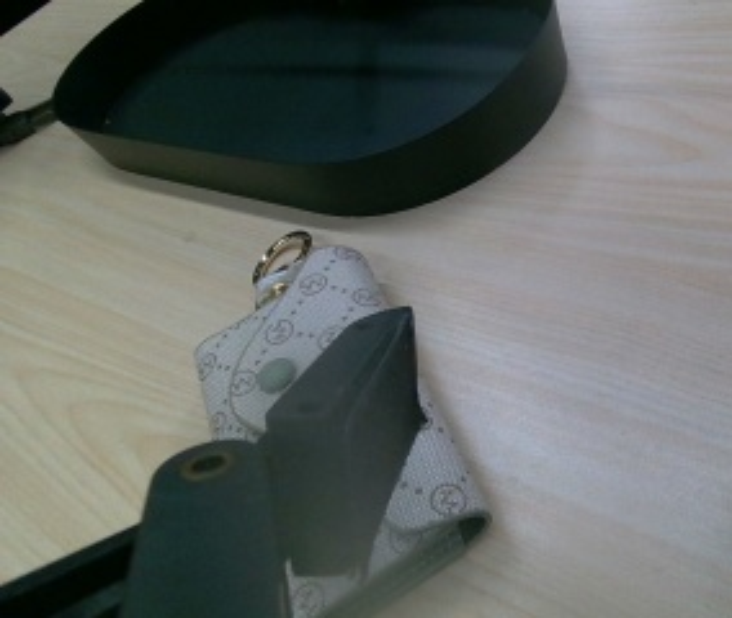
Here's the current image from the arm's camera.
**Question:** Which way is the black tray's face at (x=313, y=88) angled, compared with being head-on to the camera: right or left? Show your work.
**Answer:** Normal (right, down, forward): x=-0.48, y=-0.52, z=-0.70
Result: left

